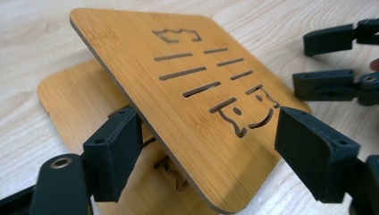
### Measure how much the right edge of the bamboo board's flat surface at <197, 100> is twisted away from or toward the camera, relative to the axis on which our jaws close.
away from the camera by 22 degrees

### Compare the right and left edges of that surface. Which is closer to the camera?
the left edge

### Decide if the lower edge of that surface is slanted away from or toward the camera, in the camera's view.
toward the camera

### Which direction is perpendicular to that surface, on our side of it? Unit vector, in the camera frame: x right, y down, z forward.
(0.38, -0.58, -0.72)

